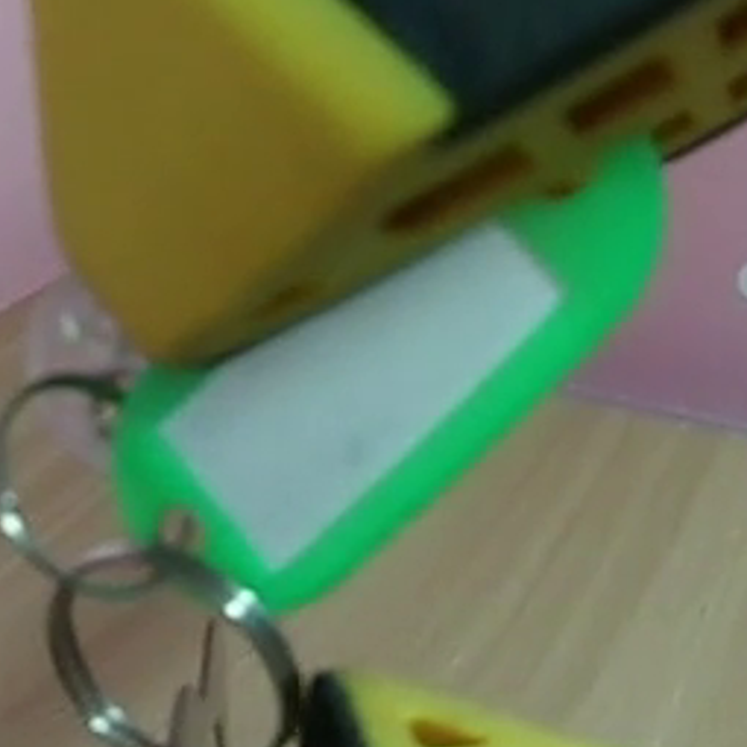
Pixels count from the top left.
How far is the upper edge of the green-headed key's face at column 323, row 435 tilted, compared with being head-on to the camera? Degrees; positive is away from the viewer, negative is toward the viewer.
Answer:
-10
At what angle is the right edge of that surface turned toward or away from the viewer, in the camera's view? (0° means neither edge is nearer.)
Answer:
22 degrees toward the viewer
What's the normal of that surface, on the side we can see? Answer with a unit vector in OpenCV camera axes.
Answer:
(-0.34, 0.12, -0.93)
